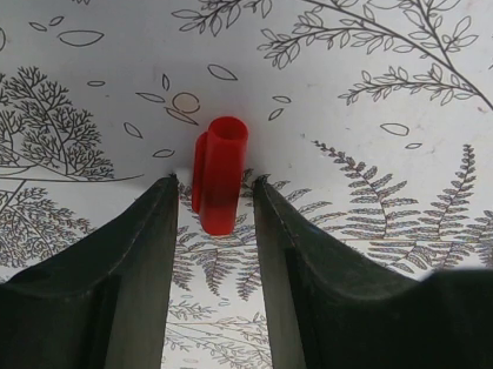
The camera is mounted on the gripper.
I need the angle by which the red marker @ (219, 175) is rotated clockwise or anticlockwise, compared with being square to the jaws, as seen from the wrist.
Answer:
clockwise by 4°
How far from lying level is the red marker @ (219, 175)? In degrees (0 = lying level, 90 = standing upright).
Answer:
1°
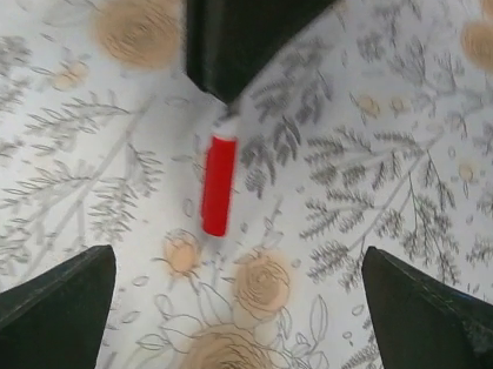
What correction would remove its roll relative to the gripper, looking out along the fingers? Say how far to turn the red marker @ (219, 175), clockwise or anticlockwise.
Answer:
turn it anticlockwise by 9°
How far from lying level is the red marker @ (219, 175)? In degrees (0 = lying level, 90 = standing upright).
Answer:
42°
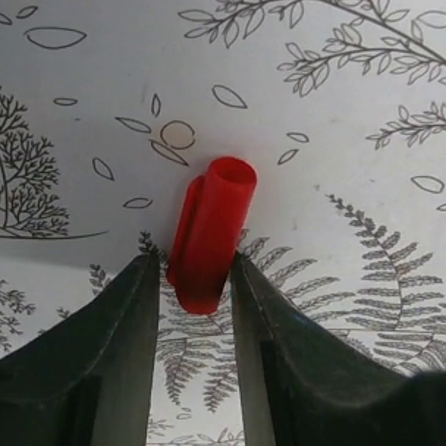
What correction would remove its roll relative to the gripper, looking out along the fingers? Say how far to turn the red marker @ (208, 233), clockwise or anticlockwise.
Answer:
turn it anticlockwise by 10°
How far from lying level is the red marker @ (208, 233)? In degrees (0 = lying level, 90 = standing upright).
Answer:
1°
